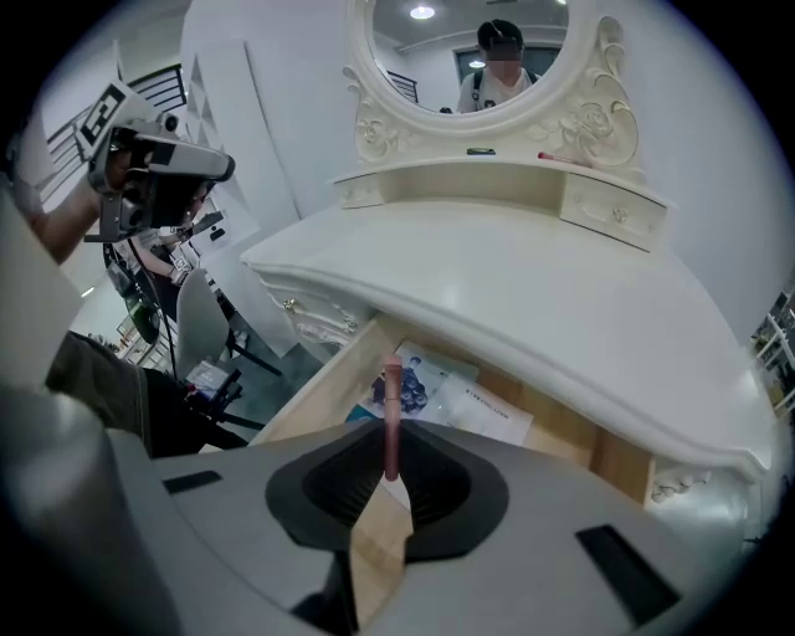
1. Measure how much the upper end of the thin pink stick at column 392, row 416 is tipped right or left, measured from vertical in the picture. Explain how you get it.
Ends: upper column 394, row 355; lower column 390, row 481
Result: Right by 1°
